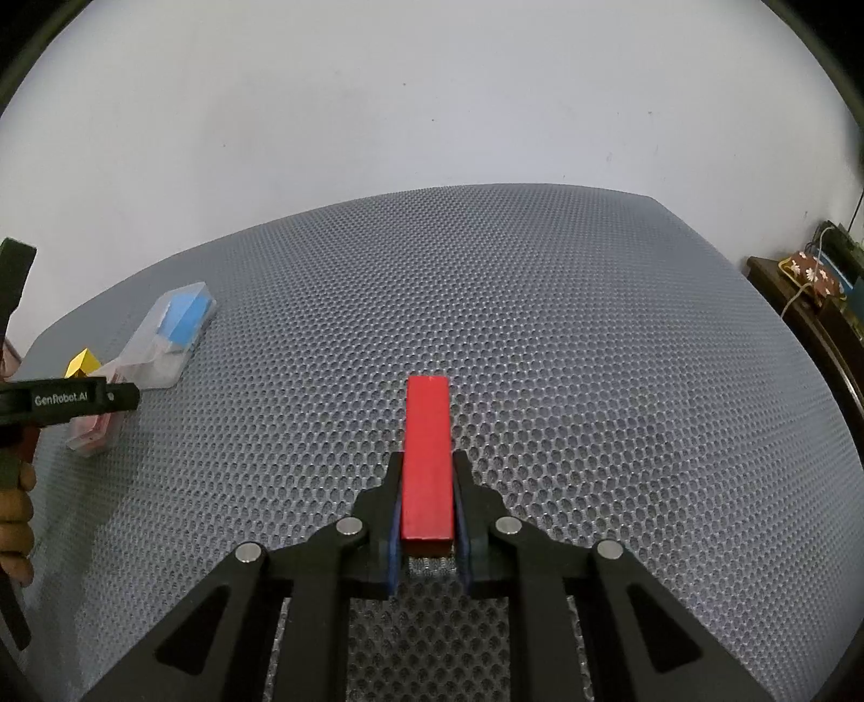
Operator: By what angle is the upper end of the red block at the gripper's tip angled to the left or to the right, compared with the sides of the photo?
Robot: 0 deg
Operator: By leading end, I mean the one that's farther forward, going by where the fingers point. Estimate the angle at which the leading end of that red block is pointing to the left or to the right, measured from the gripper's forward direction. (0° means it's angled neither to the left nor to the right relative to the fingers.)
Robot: to the right by 1 deg
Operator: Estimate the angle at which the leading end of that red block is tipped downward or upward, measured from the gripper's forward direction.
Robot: upward by 29 deg
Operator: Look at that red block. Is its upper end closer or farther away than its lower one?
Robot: farther away
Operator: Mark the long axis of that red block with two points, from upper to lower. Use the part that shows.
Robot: <428, 376> and <427, 556>
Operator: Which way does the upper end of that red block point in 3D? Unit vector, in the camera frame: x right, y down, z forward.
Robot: x=-0.01, y=-0.64, z=0.77
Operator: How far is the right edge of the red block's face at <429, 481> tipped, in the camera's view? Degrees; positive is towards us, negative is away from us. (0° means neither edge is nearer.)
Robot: -1
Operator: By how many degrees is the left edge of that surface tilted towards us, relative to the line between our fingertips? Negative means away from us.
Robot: 0
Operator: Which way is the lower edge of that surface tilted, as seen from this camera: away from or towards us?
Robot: towards us
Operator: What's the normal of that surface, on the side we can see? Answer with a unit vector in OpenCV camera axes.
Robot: x=0.01, y=-0.77, z=-0.64
